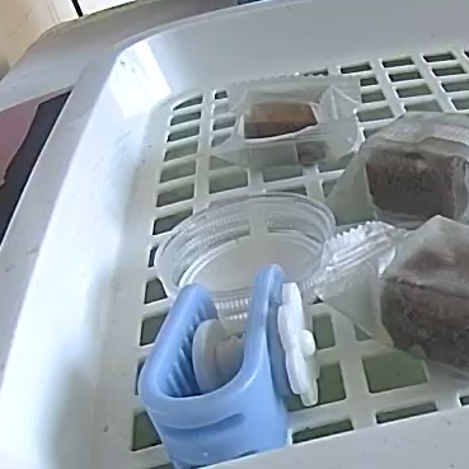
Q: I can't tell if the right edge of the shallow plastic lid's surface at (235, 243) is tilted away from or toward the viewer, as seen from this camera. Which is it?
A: toward
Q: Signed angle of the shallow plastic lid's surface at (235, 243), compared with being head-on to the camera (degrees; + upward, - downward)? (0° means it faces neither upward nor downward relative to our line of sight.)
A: 55
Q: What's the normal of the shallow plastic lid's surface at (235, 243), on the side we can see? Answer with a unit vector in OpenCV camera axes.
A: (-0.14, -0.82, -0.56)
